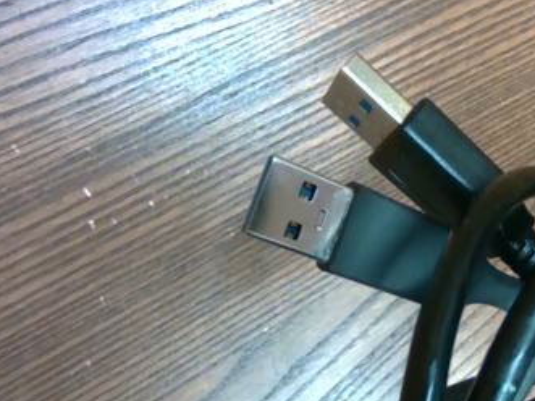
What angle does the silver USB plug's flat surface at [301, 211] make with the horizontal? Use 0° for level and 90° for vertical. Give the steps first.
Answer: Normal (right, down, forward): [-0.02, 0.03, -1.00]
Up: [0.15, 0.08, -0.99]
Result: 10 degrees.
